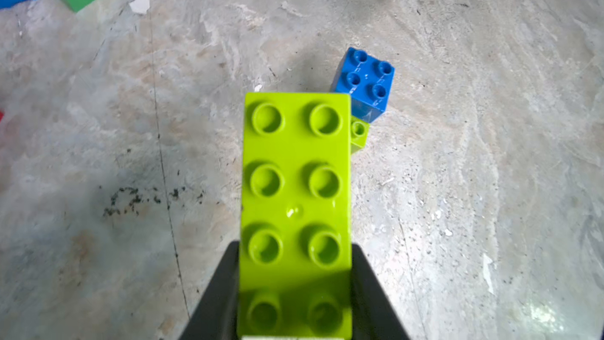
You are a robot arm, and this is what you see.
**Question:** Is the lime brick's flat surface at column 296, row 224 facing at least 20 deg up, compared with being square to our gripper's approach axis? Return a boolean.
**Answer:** True

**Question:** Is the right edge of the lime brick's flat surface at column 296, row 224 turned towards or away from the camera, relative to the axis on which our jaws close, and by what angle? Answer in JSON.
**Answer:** {"direction": "none", "degrees": 0}

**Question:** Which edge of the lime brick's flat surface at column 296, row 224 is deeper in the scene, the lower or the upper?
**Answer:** The lower edge.

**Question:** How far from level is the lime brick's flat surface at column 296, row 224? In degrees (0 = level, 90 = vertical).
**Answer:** 18 deg.

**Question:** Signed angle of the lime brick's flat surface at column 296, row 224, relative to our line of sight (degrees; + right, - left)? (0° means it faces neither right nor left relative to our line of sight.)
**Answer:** 1

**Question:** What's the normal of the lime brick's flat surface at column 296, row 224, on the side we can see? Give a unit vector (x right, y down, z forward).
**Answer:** [0.03, 0.08, -1.00]

